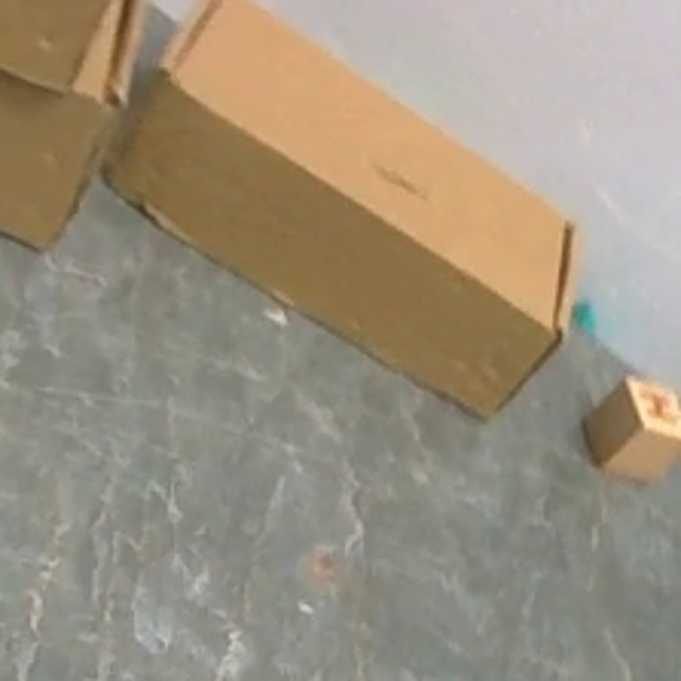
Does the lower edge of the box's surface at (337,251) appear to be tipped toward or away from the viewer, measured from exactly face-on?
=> Away
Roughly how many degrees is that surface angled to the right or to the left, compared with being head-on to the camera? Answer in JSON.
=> {"direction": "left", "degrees": 7}
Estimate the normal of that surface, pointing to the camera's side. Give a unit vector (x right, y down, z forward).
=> (-0.11, 0.46, -0.88)
